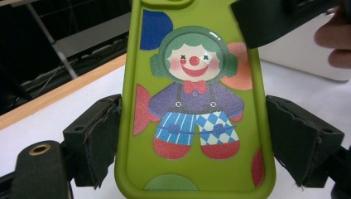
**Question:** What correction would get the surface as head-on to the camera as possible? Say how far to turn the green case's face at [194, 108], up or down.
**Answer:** Turn it 15° down

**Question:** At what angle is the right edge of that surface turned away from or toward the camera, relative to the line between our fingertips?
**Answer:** 0°

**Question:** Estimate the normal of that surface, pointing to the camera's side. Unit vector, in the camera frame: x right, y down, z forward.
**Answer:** (0.00, -0.30, -0.95)

